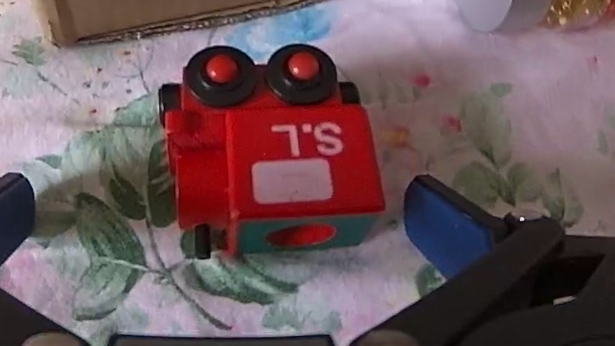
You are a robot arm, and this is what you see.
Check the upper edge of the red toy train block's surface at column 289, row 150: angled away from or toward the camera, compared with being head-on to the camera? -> Away
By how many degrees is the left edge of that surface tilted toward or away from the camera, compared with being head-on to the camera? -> 8° toward
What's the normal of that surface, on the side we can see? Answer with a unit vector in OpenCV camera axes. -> (0.15, -0.39, -0.91)
